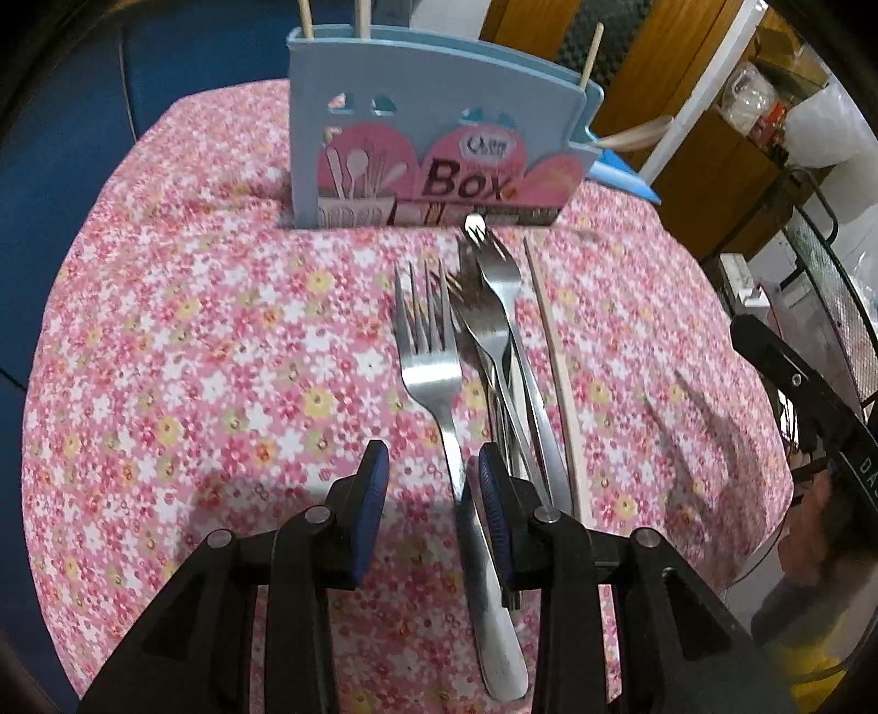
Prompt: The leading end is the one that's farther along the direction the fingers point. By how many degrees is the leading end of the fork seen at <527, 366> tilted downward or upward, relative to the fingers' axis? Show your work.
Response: Ends: upper <478, 220>; lower <563, 515>
Axis, lower to upper (right, down, forward): (-0.20, -0.92, 0.34)
Fingers: (-0.01, -0.24, 0.97)
Result: Upward by 56 deg.

